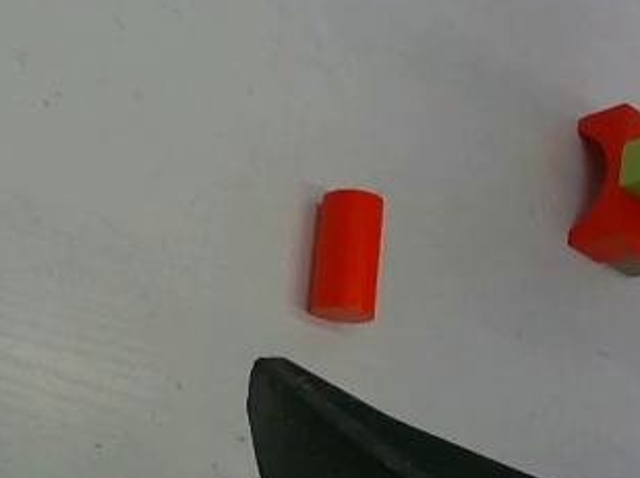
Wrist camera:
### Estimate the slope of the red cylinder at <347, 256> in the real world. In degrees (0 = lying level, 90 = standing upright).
1 deg

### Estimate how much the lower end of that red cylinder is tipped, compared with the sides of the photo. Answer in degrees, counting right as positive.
-5

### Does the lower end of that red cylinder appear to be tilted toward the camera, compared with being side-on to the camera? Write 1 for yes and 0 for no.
1

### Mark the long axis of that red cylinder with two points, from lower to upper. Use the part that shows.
<341, 322> and <353, 189>

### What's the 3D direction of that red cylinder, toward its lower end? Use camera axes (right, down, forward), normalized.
[-0.08, 0.94, -0.33]

